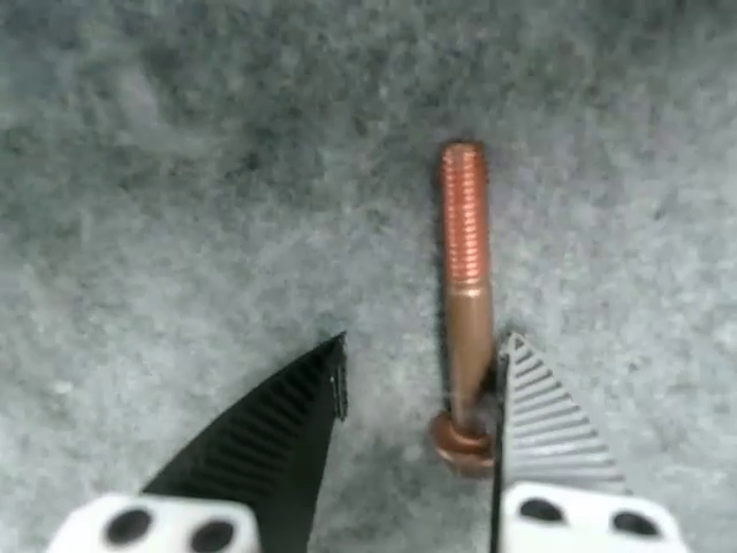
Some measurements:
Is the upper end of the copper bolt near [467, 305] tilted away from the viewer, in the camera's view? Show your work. Ends: upper [471, 142]; lower [463, 474]
Axis, lower to upper (right, down, forward): (-0.05, -0.93, -0.37)
Result: No
